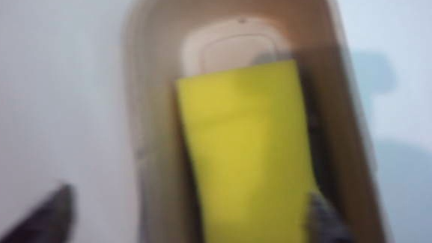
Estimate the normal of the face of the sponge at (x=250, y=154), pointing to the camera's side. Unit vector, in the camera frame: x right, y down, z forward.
x=-0.14, y=-0.03, z=-0.99
